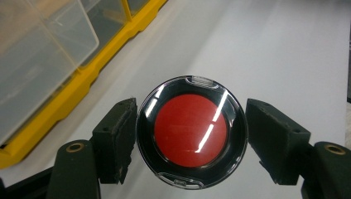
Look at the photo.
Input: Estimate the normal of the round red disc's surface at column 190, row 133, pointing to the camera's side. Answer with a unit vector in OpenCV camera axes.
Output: [0.00, -0.26, -0.96]
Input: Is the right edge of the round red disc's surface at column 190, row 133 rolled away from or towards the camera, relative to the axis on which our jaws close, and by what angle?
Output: 0 deg
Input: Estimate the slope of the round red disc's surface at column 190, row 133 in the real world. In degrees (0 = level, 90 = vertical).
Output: 14 deg
